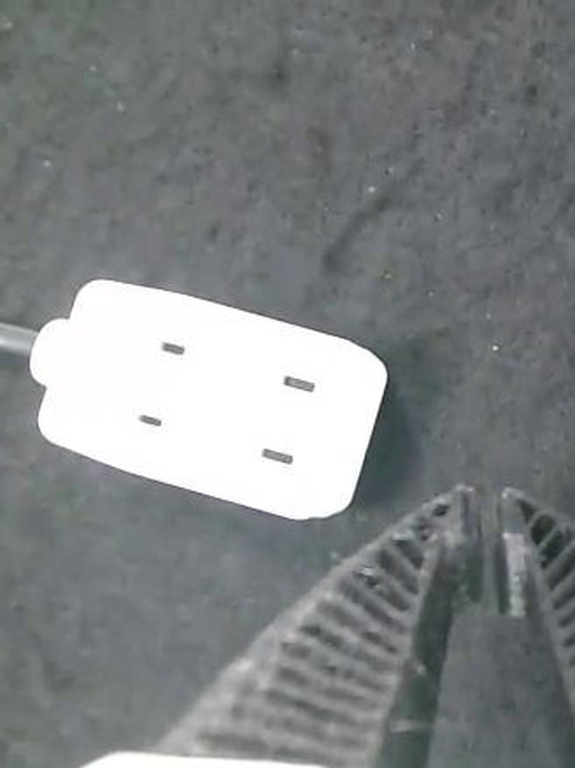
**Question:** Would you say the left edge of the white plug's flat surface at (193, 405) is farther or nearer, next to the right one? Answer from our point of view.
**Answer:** Farther.

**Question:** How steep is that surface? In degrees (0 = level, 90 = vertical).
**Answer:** 2 degrees.

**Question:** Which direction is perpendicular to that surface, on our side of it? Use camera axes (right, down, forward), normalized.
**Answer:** x=-0.30, y=-0.10, z=-0.95

